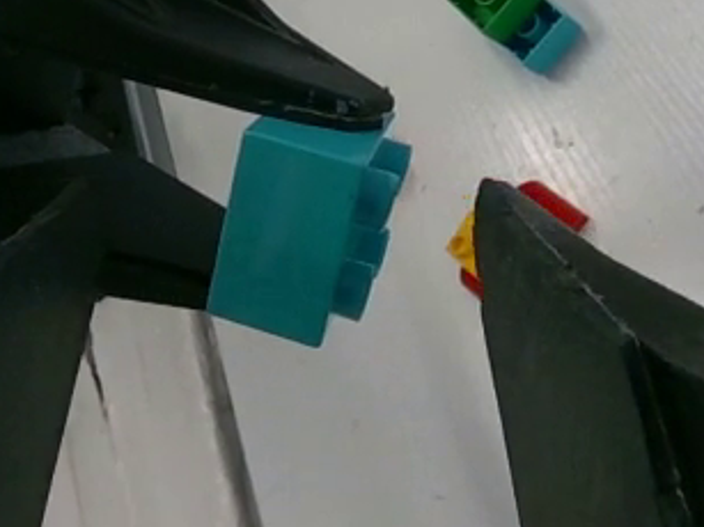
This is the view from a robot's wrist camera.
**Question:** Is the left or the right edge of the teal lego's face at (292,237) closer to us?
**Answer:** The right edge.

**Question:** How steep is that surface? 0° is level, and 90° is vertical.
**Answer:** 40 deg.

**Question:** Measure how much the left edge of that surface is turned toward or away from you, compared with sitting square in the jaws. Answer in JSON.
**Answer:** {"direction": "away", "degrees": 13}

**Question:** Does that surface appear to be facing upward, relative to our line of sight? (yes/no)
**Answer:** No.

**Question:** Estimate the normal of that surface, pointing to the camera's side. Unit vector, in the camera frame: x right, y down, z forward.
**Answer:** (-0.20, 0.40, -0.90)

